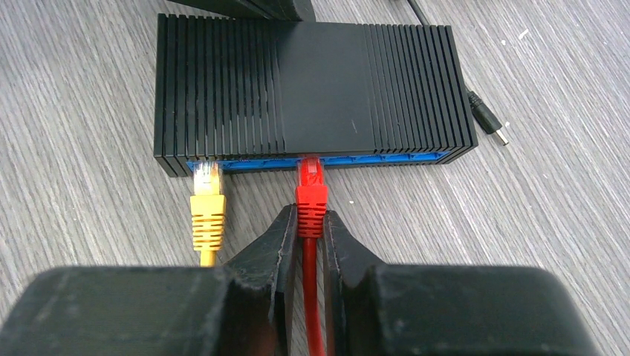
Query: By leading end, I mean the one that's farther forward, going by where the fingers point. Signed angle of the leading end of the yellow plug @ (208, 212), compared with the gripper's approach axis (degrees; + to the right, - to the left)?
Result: -2
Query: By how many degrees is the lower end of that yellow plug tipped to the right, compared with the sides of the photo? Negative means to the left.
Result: -1
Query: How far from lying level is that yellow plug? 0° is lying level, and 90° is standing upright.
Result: 7 degrees.
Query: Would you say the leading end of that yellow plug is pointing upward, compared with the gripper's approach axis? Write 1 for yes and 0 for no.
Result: 1
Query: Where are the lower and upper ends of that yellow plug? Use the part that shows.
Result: (207, 266) and (209, 161)
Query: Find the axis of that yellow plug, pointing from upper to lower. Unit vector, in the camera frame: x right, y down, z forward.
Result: (0.02, 0.99, -0.10)
